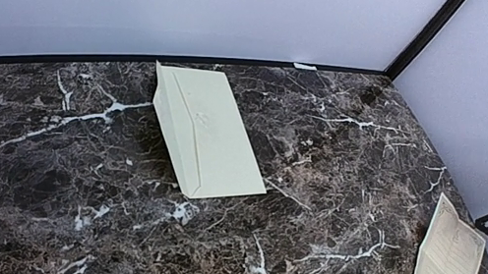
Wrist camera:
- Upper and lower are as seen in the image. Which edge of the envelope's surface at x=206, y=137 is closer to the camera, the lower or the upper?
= lower
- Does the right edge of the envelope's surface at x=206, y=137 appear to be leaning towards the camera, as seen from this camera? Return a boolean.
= false
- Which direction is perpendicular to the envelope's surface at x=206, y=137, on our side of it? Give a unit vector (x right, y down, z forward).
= (0.45, -0.56, -0.70)
